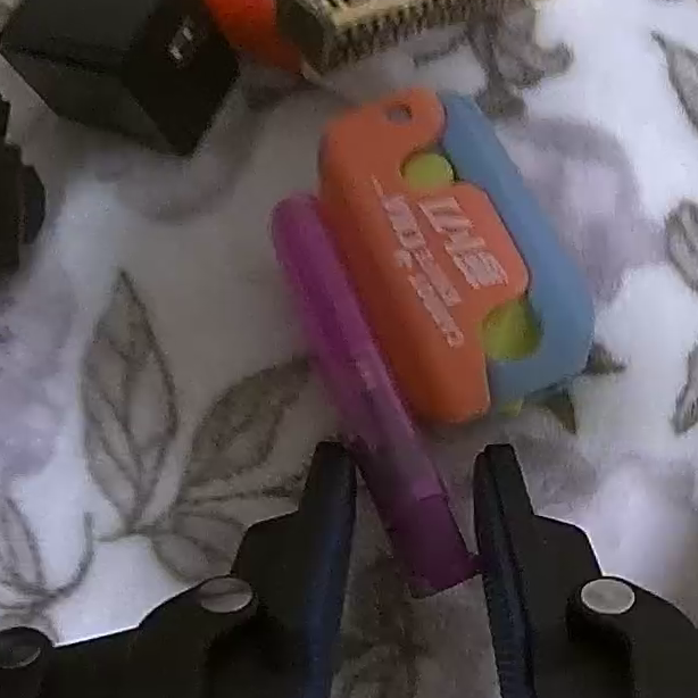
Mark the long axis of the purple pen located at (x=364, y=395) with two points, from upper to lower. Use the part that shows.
(x=284, y=199) and (x=448, y=589)
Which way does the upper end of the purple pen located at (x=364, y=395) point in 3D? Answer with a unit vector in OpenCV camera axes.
(-0.37, -0.89, 0.27)
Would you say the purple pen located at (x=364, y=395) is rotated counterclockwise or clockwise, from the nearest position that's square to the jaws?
counterclockwise
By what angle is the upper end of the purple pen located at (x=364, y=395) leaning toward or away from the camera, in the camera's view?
13° away
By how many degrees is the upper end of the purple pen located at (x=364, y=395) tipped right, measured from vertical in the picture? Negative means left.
-23
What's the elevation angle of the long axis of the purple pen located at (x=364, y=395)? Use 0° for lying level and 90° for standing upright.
2°
